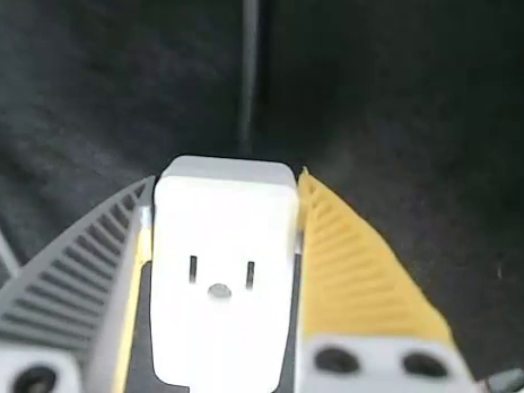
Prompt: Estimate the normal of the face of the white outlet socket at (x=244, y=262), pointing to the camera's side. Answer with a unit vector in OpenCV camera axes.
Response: x=0.00, y=0.43, z=-0.90

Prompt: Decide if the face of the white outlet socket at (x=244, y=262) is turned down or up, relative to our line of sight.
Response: down

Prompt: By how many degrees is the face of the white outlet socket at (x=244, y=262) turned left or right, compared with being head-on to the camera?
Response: 2 degrees left

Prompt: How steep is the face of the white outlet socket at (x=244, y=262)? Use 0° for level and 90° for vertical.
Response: 10 degrees

